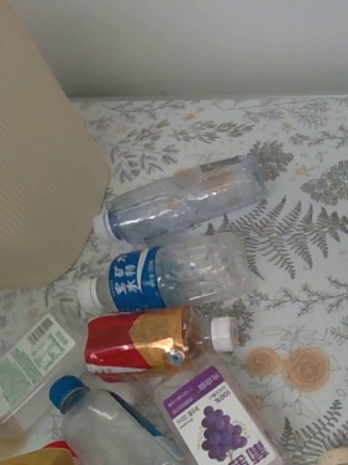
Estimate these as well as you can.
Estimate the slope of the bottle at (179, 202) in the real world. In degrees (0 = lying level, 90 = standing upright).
4 degrees

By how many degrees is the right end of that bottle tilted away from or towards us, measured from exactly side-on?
6 degrees towards us

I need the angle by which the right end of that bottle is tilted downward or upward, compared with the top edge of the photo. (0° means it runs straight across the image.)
20 degrees upward

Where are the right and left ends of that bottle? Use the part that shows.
(261, 173) and (94, 232)

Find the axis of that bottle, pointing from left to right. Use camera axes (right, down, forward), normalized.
[0.93, -0.34, -0.13]

